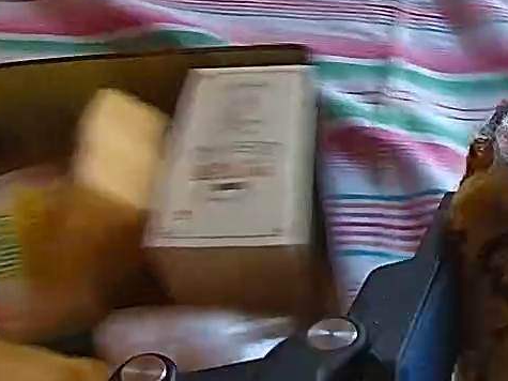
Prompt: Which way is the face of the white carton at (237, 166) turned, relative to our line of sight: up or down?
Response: up

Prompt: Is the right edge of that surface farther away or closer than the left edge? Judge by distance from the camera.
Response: closer

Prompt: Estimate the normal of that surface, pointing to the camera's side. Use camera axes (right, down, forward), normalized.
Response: x=-0.17, y=-0.68, z=-0.72

